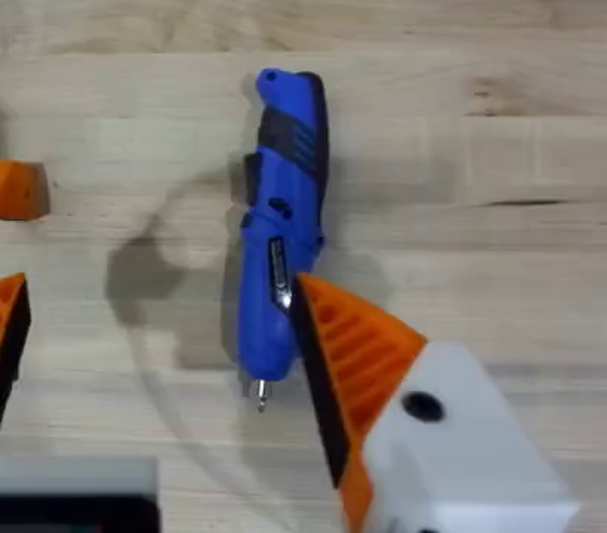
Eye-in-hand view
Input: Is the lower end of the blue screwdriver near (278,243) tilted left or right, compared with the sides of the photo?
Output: Left
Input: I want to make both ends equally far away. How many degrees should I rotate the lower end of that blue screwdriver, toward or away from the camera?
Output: Turn it 2 deg away from the camera
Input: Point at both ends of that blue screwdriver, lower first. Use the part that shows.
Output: (250,409) and (307,70)
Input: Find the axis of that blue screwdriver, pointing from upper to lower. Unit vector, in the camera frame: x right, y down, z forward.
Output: (-0.16, 0.99, 0.00)
